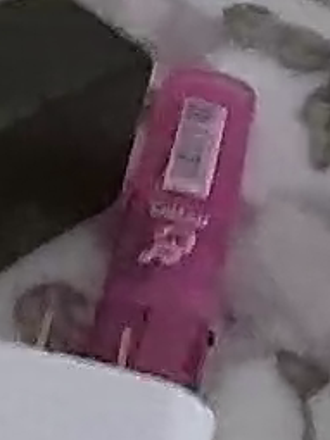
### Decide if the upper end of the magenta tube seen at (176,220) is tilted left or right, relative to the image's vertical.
right

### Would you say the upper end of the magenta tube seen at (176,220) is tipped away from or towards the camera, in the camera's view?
away

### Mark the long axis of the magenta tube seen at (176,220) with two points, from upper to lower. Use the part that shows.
(204,67) and (144,374)

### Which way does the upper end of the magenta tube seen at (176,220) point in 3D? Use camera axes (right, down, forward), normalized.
[0.17, -0.71, 0.68]

